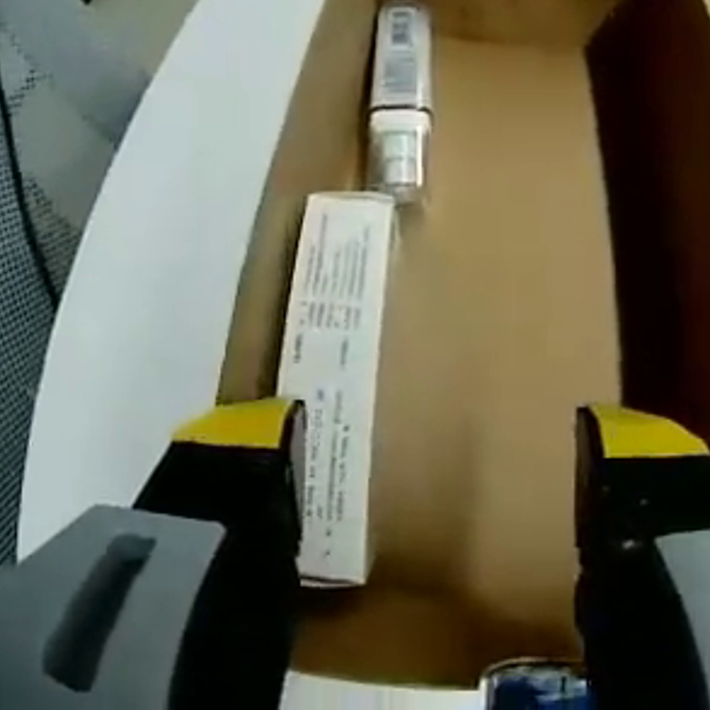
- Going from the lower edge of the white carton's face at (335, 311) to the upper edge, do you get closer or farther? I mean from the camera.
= farther
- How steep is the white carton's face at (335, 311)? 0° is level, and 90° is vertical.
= 3°
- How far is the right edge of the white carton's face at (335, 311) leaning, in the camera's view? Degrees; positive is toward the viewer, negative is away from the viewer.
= 5
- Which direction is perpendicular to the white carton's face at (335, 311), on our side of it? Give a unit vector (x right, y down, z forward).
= [-0.05, -0.21, -0.98]
